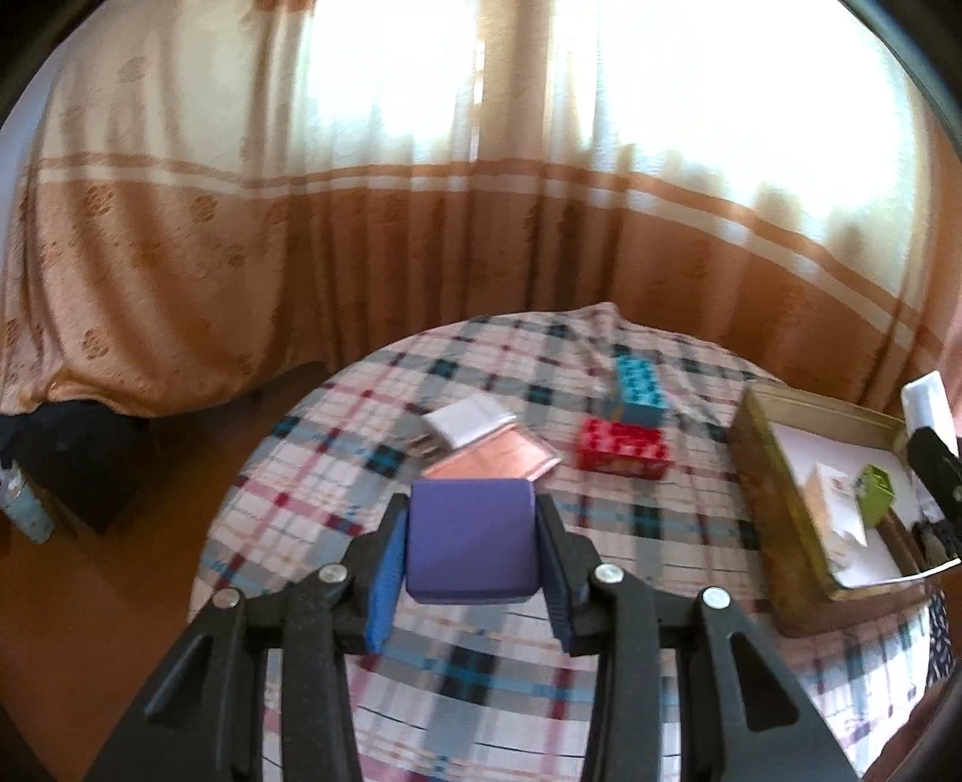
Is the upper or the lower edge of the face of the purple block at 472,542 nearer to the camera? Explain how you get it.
Normal (right, down, forward): (-0.01, -0.71, -0.70)
Result: Lower
